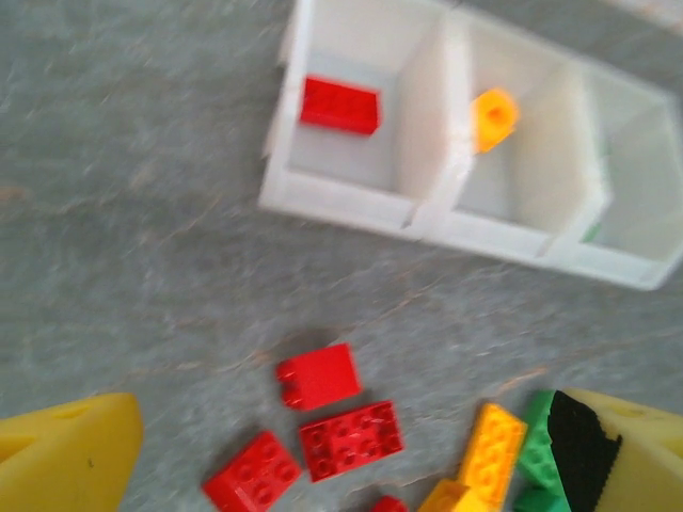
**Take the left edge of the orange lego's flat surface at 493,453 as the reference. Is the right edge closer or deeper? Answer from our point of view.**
deeper

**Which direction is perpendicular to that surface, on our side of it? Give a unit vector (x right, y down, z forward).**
[0.27, -0.31, -0.91]

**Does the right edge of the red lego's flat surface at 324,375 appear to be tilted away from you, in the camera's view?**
yes

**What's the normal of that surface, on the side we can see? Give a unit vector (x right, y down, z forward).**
[0.35, -0.31, -0.88]

